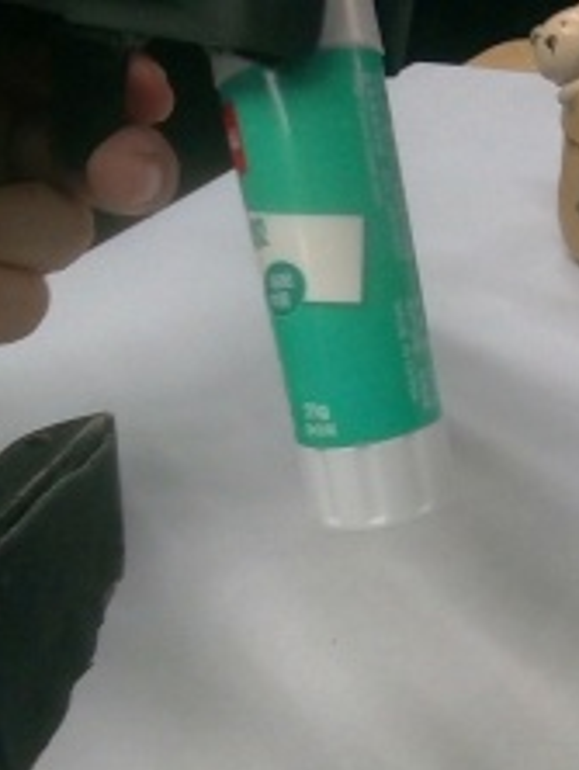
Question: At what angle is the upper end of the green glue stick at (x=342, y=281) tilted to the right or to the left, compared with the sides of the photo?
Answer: To the left by 12 degrees

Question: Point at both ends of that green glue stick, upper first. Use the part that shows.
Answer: (x=284, y=11) and (x=393, y=523)

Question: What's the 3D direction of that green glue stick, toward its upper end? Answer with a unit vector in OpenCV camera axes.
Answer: x=-0.22, y=-0.97, z=-0.06

